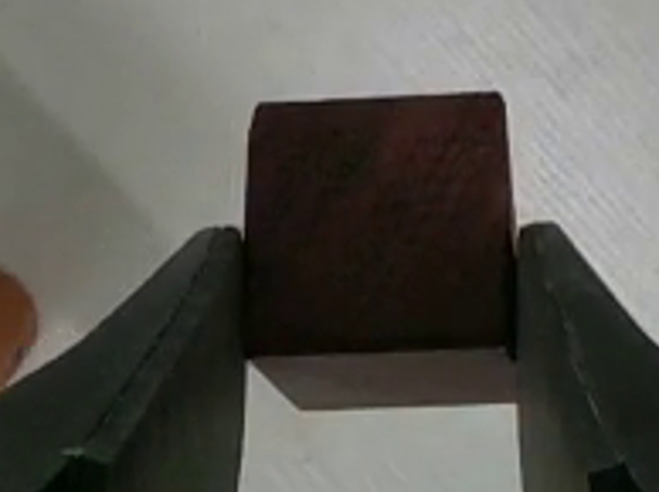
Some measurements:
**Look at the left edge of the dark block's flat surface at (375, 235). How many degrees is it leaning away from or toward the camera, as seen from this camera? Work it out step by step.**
Normal (right, down, forward): [-0.14, -0.21, -0.97]
Result: 6° away.

